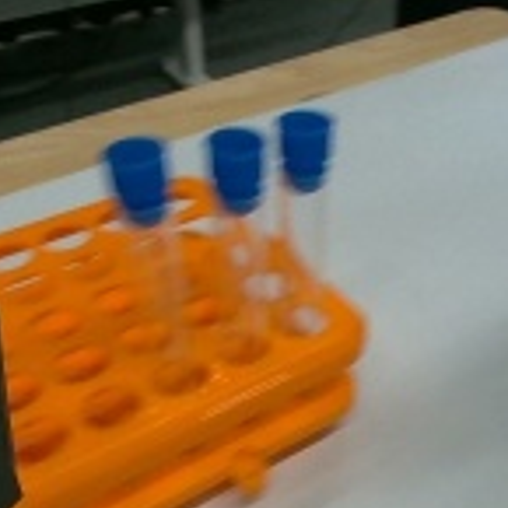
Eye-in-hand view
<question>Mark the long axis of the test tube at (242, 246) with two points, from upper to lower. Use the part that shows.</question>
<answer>(233, 127) and (251, 362)</answer>
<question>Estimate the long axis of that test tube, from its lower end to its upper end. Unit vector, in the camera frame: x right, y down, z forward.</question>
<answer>(-0.04, -0.75, -0.66)</answer>
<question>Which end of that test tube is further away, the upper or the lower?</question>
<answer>Lower.</answer>
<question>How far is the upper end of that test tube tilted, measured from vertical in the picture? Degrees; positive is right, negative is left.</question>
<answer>-4</answer>
